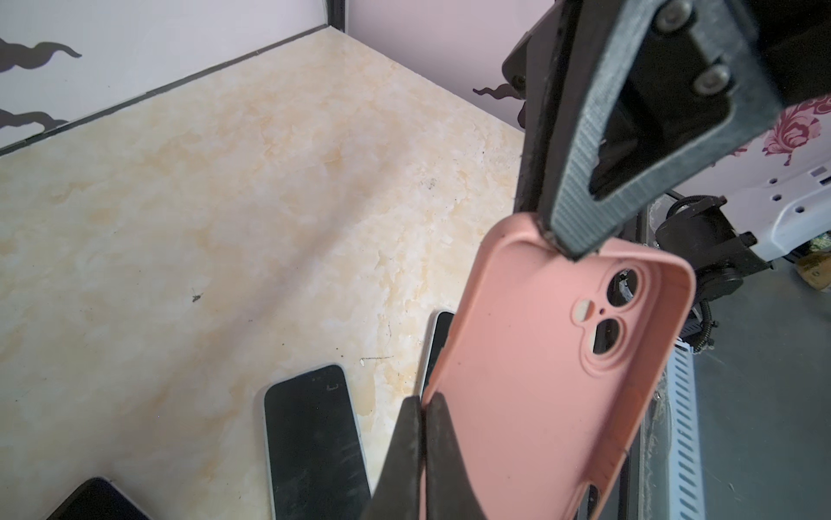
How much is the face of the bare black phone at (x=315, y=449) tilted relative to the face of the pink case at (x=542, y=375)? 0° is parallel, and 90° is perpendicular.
46 degrees.
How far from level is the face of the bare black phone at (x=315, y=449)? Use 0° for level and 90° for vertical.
1 degree.
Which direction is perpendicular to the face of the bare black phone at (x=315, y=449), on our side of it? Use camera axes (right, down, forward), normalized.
[0.20, -0.51, -0.84]
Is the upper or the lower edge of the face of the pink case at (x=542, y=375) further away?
Lower.
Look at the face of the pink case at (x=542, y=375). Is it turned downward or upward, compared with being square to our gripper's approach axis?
Up.
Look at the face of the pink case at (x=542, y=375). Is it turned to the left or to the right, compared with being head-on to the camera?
Right.
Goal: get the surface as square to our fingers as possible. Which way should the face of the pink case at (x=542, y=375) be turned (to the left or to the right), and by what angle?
Turn it left by 14 degrees.
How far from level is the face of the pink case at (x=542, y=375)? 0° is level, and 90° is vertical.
47 degrees.
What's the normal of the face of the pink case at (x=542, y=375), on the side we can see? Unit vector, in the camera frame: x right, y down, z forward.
[0.24, 0.27, -0.93]
